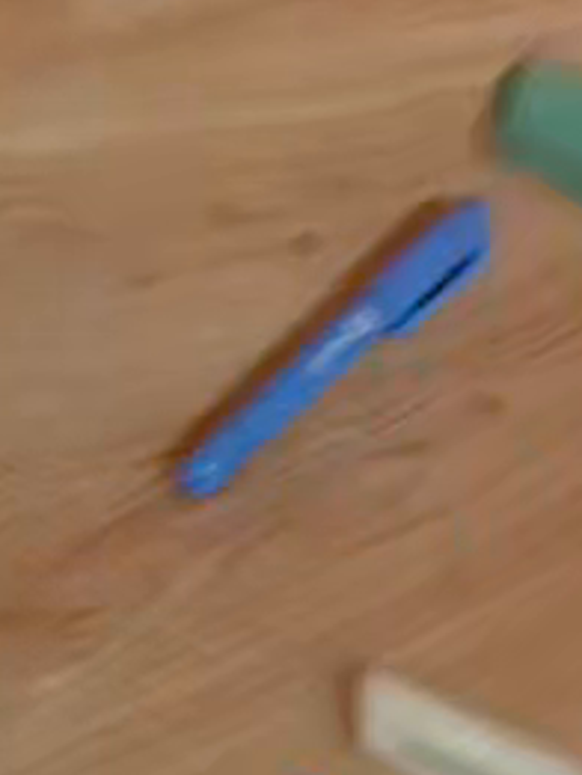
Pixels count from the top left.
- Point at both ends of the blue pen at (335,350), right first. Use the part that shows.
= (489,213) and (178,489)
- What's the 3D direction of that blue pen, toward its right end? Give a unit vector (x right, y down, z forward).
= [0.56, -0.47, 0.68]
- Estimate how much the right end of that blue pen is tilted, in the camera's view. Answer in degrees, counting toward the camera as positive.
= -45
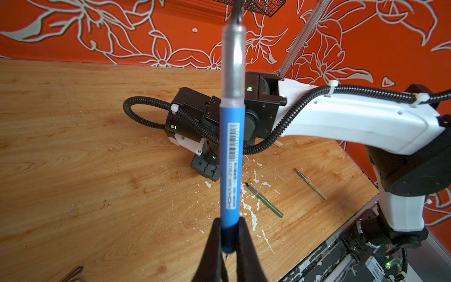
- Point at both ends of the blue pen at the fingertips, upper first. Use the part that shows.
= (234,0) and (229,253)
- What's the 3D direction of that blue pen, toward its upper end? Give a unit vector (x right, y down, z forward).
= [0.01, -0.96, -0.28]
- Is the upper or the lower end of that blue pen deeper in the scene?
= the lower end
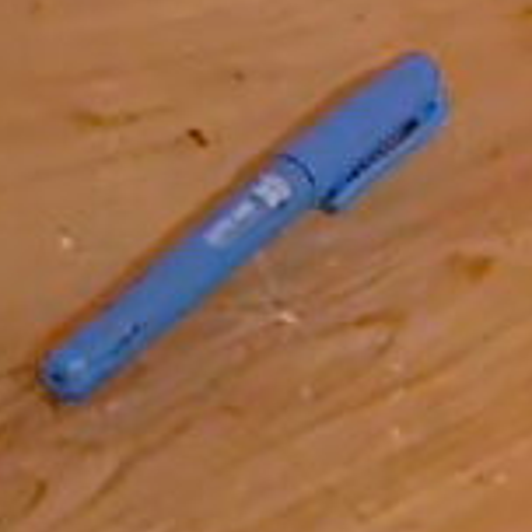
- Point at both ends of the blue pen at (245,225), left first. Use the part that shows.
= (41,386) and (438,71)
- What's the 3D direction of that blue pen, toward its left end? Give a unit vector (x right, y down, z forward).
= [-0.54, 0.46, -0.71]
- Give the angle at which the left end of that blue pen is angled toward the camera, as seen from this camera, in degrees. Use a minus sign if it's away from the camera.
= 46
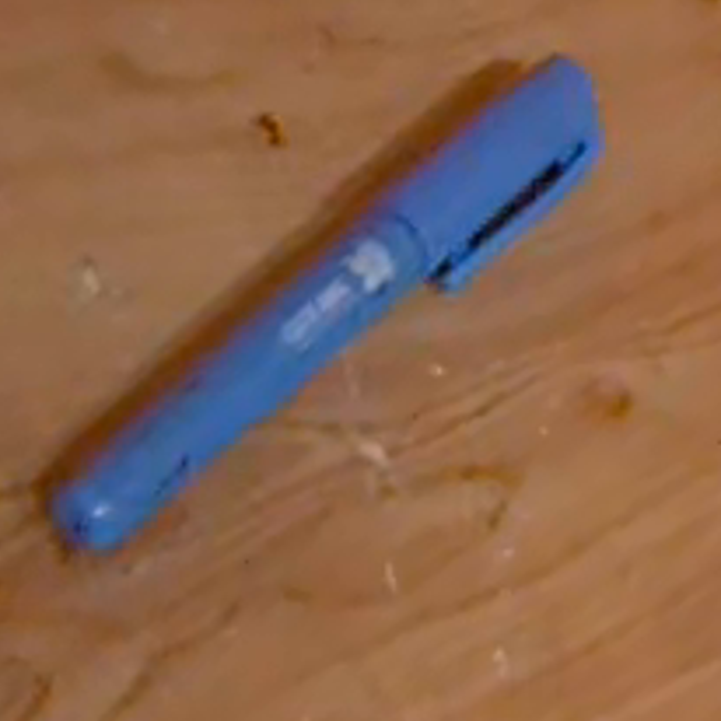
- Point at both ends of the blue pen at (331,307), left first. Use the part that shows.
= (52,527) and (600,95)
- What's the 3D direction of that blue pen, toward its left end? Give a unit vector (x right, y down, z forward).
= [-0.58, 0.48, -0.66]
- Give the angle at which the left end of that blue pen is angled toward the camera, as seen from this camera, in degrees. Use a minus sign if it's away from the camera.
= 42
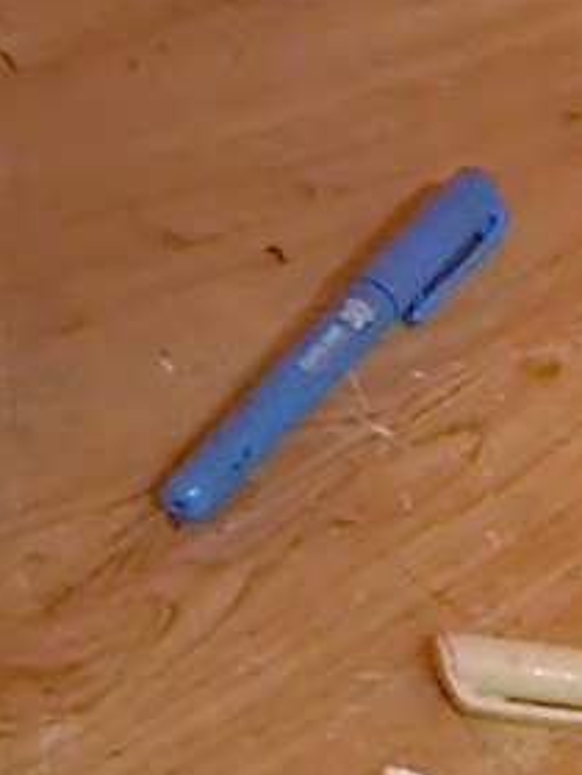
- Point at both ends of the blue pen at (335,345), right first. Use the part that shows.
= (497,186) and (164,514)
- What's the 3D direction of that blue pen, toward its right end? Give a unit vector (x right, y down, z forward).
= [0.50, -0.54, 0.67]
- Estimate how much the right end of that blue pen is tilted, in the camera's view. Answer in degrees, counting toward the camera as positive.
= -44
